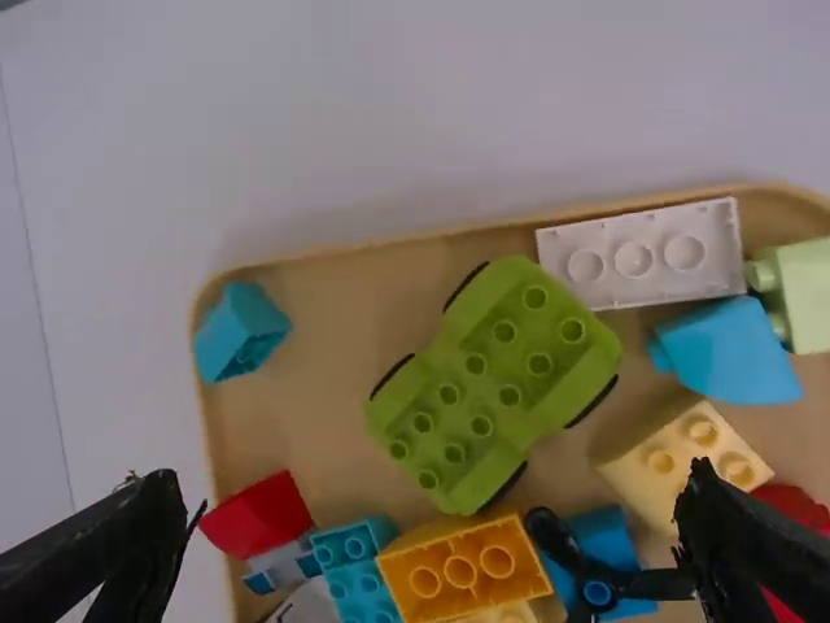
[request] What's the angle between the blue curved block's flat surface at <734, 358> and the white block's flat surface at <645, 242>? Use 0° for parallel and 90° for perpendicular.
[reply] 1°
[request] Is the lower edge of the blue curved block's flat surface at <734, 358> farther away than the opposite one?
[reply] Yes
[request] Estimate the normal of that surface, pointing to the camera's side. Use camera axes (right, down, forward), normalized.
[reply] x=-0.37, y=0.08, z=-0.93
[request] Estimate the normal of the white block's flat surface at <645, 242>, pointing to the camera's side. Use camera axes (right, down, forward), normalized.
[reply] x=-0.37, y=0.08, z=-0.93
